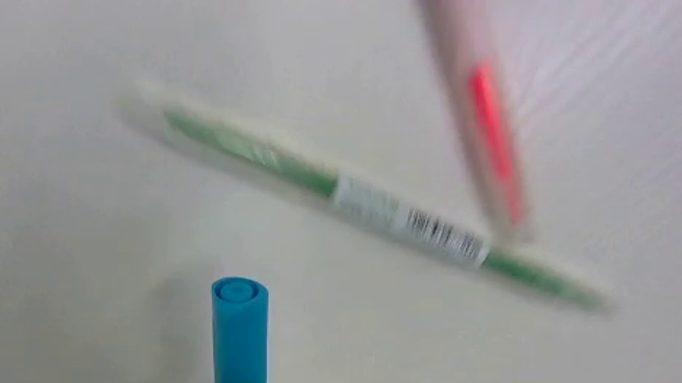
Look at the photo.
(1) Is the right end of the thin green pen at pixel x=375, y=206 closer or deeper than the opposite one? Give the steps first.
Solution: Ends: right x=603, y=309; left x=159, y=110
Axis, left to right (right, down, forward): (0.87, 0.39, 0.31)
Result: deeper
